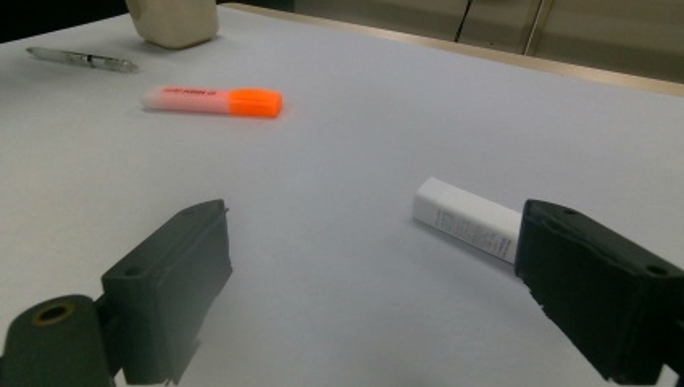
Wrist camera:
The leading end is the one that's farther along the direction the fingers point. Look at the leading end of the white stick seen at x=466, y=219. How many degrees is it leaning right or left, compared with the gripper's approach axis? 54° left
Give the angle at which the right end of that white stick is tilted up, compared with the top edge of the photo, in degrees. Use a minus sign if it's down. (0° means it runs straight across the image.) -25
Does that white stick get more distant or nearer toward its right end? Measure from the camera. nearer
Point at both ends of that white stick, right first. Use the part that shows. x=523, y=245 and x=415, y=195
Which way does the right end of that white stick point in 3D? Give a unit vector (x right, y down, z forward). [0.79, 0.40, -0.46]
